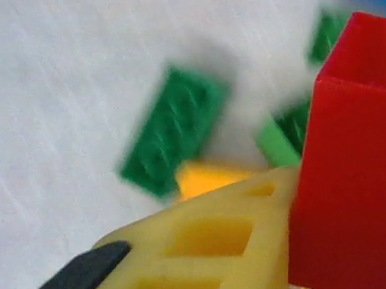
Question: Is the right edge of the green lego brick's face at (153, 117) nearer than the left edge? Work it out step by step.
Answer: Normal (right, down, forward): [-0.41, 0.12, -0.90]
Result: yes

